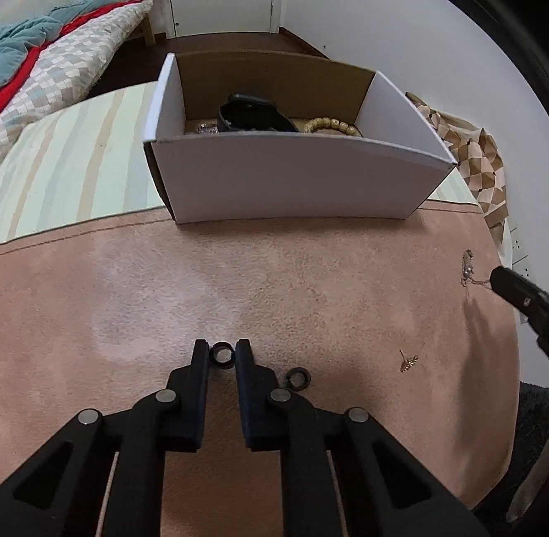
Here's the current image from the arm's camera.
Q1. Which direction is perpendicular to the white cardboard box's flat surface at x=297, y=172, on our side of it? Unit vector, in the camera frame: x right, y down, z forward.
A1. (0.14, 0.93, -0.34)

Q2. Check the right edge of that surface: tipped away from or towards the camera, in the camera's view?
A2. Away

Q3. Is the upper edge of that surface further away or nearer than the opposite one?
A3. Nearer

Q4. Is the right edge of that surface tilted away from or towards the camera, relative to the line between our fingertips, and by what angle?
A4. 4 degrees away

